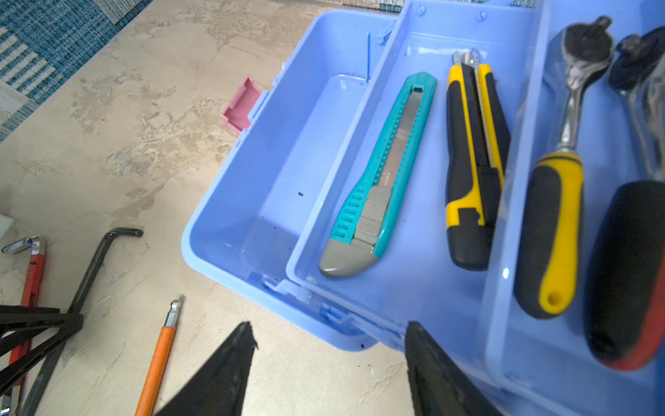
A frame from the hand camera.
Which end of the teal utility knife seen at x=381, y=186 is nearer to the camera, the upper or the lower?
the lower end
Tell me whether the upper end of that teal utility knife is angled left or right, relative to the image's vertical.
right
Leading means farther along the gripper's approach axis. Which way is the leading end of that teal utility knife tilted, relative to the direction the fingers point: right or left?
right
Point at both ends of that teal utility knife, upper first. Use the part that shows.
x=427, y=73 and x=341, y=285
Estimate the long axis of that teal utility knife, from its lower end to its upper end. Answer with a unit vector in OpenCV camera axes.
x=0.42, y=-0.84, z=0.34
